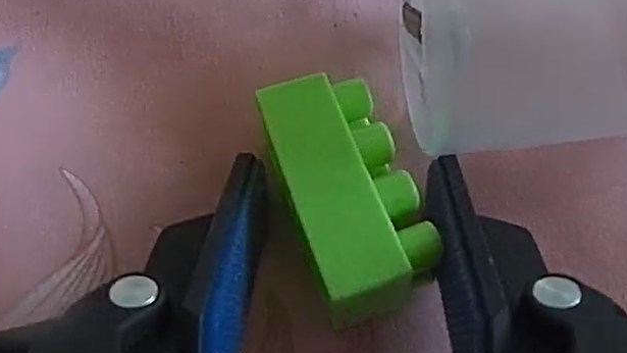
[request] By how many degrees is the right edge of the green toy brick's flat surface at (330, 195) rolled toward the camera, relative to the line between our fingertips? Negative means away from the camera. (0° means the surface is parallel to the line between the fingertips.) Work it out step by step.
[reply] Normal (right, down, forward): x=-0.11, y=-0.40, z=-0.91
Line between the fingertips: x=1.00, y=0.01, z=-0.05
Result: 4
